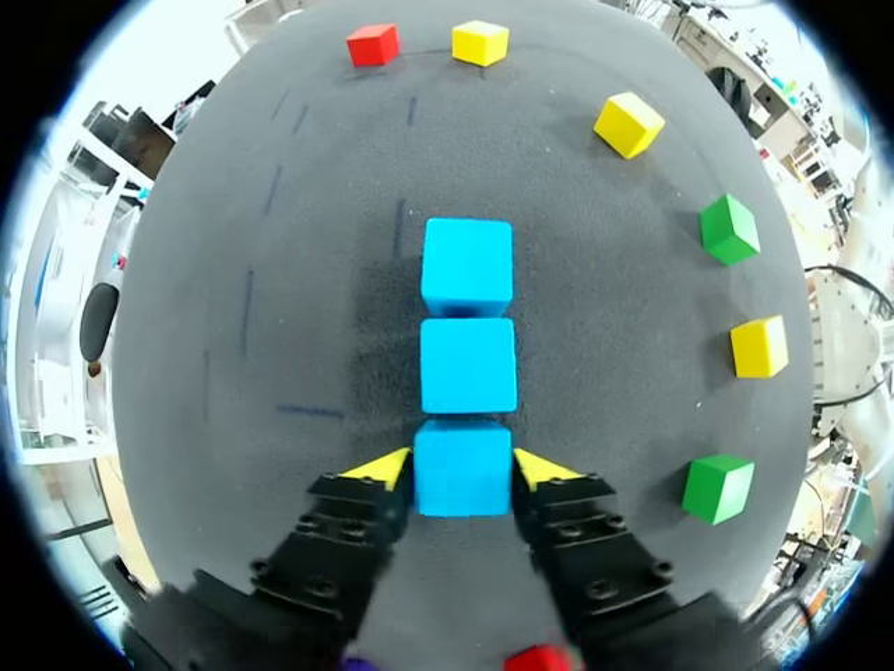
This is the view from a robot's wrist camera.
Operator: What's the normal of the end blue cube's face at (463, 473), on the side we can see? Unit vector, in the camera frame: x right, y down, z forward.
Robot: [-0.02, -0.16, -0.99]
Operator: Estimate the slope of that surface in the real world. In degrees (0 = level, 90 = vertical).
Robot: 2 degrees
